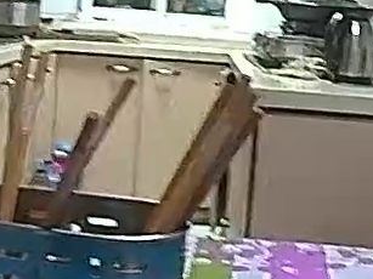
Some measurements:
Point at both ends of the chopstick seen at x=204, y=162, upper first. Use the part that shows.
x=251, y=86 and x=158, y=238
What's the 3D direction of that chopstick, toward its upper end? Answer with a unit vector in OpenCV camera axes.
[0.51, -0.84, -0.17]
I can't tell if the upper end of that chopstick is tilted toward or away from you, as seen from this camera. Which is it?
toward me
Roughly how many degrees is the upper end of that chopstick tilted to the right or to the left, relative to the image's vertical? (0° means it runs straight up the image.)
31 degrees to the right
